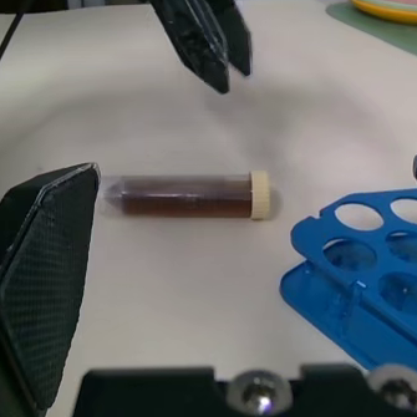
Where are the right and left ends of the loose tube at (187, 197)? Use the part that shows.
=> (270, 196) and (103, 198)
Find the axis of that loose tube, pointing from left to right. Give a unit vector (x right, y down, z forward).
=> x=1.00, y=-0.01, z=0.02
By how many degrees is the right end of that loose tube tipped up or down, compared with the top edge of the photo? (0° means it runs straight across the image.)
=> Up by 1 degree
